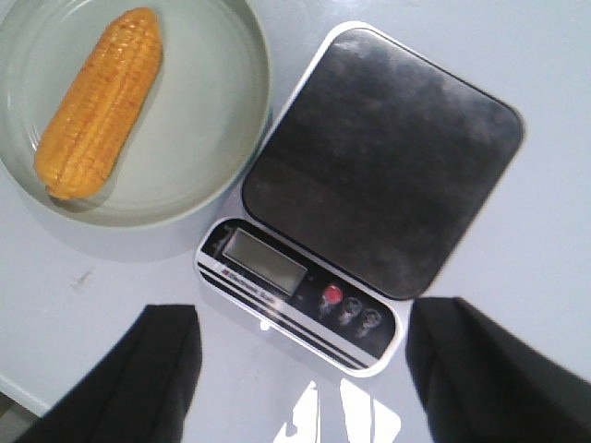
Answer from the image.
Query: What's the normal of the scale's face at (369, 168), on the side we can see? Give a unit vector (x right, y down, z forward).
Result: x=-0.03, y=-0.01, z=-1.00
